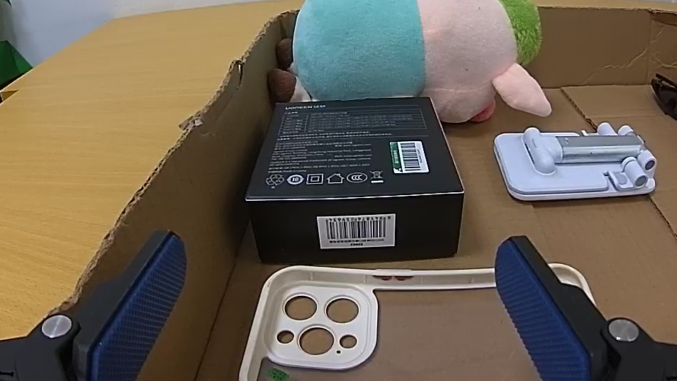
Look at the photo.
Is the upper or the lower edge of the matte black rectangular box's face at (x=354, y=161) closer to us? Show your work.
Normal (right, down, forward): [-0.06, -0.79, -0.61]
Result: Lower.
